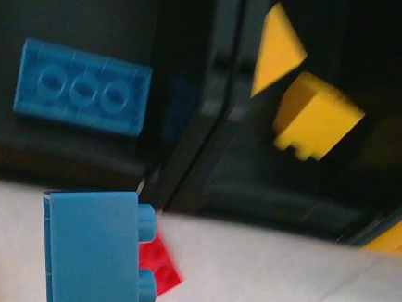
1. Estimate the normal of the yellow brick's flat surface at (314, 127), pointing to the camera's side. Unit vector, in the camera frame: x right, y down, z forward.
x=0.03, y=0.47, z=-0.88
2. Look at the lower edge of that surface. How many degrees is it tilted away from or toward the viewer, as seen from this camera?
27 deg away.
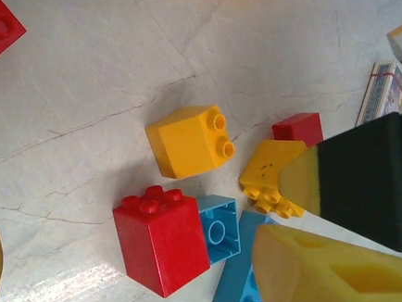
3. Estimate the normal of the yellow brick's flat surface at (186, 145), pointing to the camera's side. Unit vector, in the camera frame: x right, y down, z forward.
x=-0.02, y=0.34, z=-0.94
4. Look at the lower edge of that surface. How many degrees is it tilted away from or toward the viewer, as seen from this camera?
19 deg away.
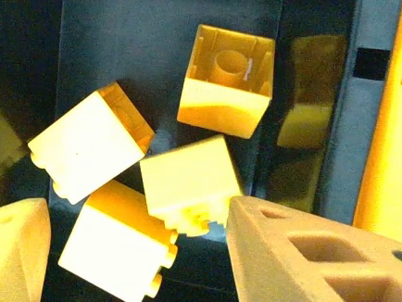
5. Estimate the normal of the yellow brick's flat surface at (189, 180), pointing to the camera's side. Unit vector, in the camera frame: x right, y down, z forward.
x=-0.12, y=-0.10, z=-0.99
